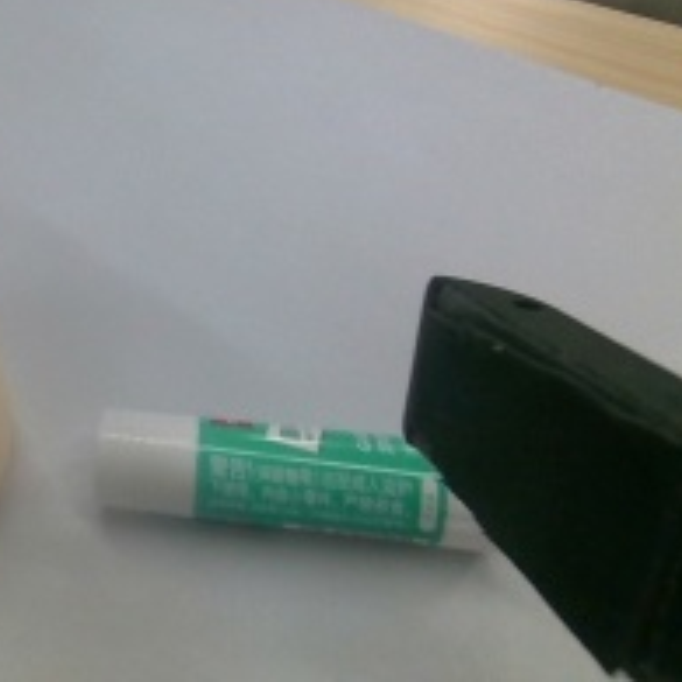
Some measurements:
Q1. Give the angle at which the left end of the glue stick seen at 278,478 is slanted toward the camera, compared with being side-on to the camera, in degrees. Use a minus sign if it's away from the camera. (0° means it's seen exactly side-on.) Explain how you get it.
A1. Ends: left 98,455; right 488,504
Axis, right to left (right, down, forward): x=-0.99, y=-0.06, z=-0.14
Result: 5

